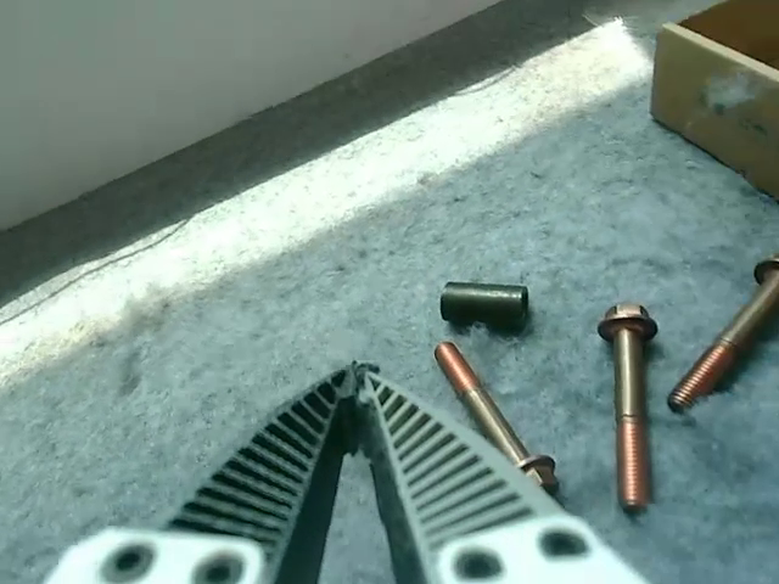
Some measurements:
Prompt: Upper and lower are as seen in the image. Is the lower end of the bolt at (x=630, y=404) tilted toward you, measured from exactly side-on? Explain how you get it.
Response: Ends: lower (x=634, y=512); upper (x=626, y=304)
Axis, upper to lower (right, down, forward): x=-0.20, y=0.82, z=-0.53
Result: yes

